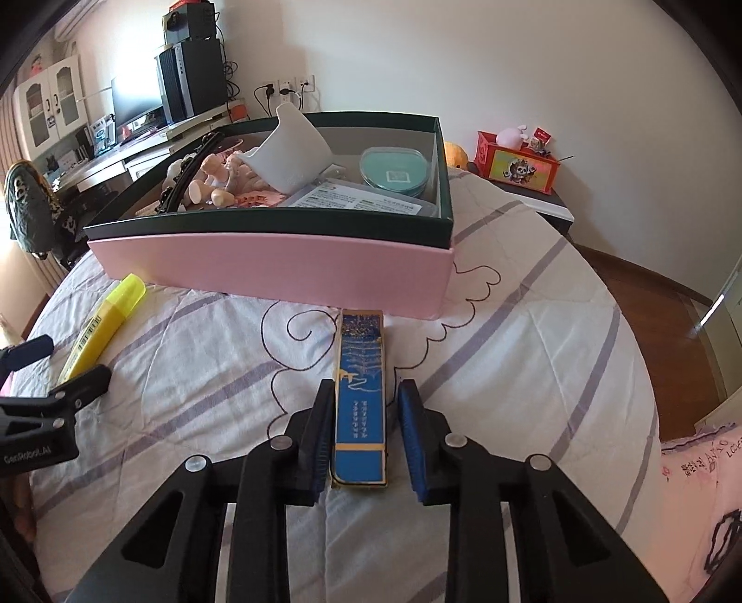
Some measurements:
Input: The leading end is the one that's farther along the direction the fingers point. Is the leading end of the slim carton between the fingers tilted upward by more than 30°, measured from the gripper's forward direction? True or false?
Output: True.
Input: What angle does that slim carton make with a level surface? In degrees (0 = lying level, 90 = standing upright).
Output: 2°.
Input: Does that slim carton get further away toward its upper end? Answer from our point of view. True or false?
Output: True.
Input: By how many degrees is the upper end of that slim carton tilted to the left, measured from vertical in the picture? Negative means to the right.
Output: 0
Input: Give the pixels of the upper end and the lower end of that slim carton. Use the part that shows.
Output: (360, 310) and (361, 487)
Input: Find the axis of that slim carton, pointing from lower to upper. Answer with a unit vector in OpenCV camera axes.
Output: x=-0.02, y=-0.77, z=0.64
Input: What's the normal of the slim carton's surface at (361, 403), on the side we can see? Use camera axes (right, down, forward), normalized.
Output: x=0.01, y=-0.64, z=-0.77
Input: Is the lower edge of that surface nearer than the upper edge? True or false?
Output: True.
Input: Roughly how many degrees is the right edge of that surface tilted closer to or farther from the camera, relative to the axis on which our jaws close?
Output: 1° closer.
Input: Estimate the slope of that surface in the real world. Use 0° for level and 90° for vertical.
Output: 3°.
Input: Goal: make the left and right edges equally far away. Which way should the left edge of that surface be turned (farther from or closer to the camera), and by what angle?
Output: Turn it 1° closer to the camera.
